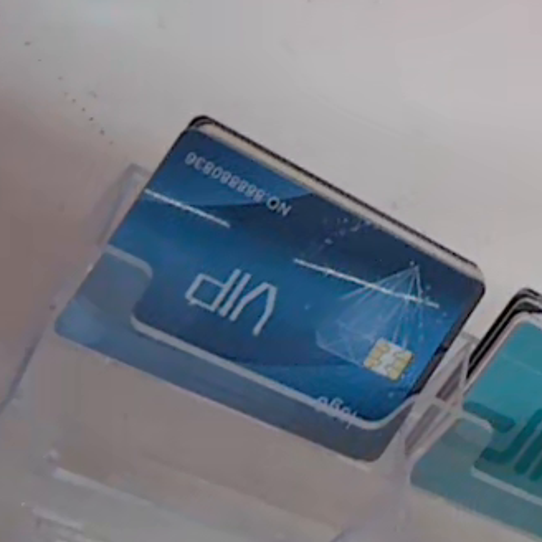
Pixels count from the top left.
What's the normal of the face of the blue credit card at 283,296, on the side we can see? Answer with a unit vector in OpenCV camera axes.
(0.11, 0.40, -0.91)
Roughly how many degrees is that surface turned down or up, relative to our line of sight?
25° down
